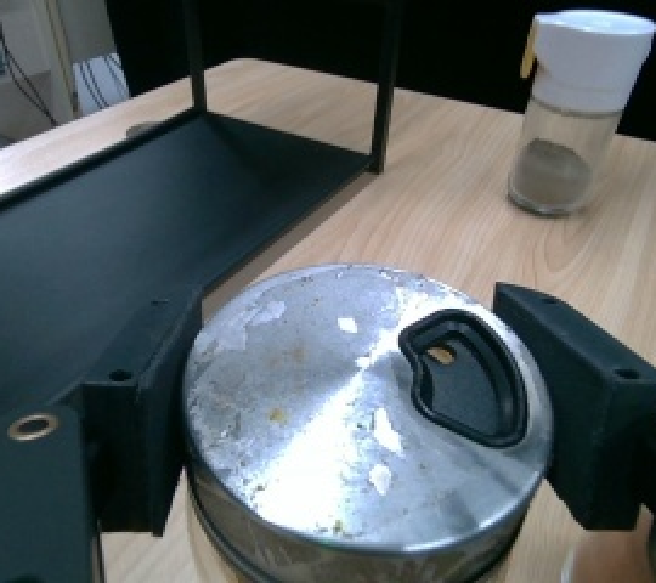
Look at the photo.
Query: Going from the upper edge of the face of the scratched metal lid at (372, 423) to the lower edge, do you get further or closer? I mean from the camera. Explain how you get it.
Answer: Normal (right, down, forward): [0.03, -0.75, -0.66]
Result: Closer.
